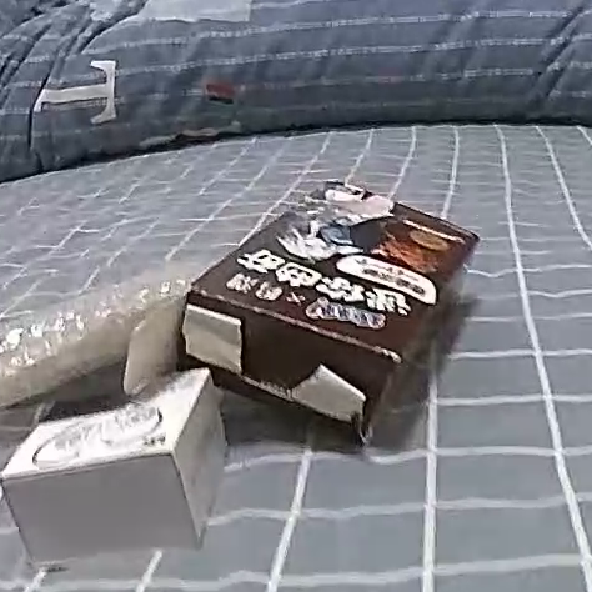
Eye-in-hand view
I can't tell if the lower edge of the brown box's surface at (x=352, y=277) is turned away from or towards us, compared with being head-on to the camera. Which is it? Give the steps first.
Normal (right, down, forward): [0.16, -0.85, -0.50]
Result: towards us

